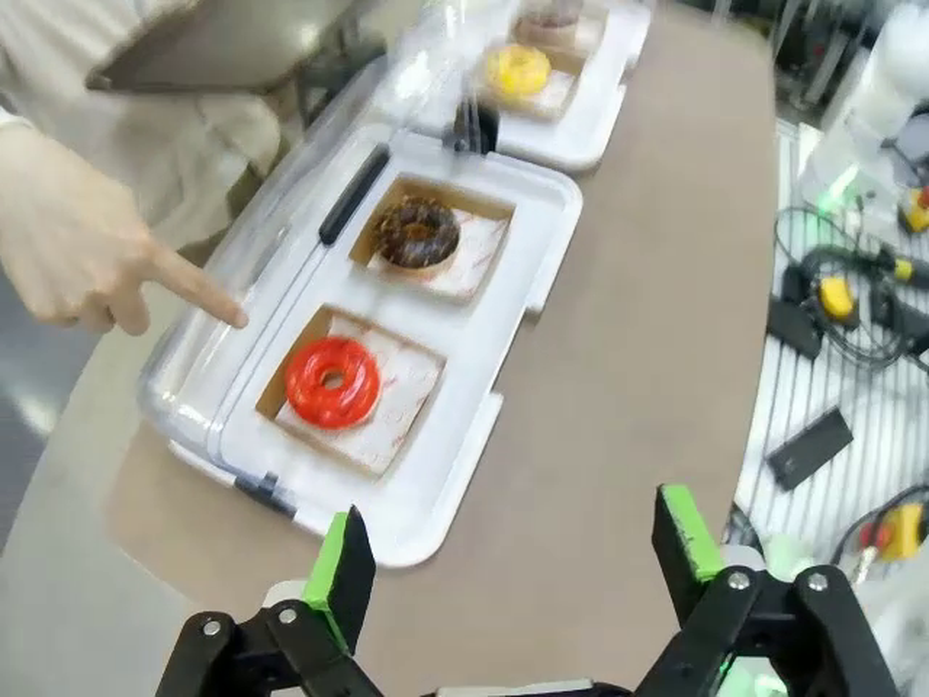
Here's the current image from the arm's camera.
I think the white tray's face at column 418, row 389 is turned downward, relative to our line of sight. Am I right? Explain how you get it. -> Normal (right, down, forward): (-0.02, -0.40, -0.92)
Result: No
